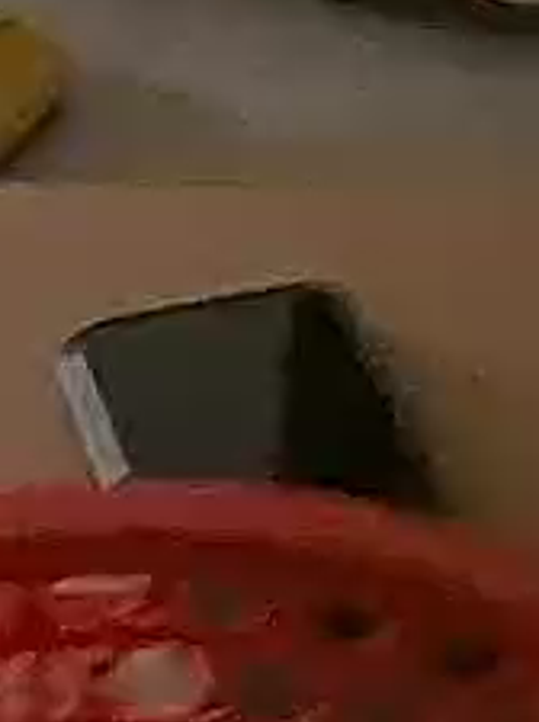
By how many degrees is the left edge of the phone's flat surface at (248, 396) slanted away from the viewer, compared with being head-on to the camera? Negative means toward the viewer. -3
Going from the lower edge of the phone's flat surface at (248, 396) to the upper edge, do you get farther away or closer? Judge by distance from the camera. Farther away
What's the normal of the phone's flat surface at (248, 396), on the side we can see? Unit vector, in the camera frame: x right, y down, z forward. (0.05, -0.74, -0.68)
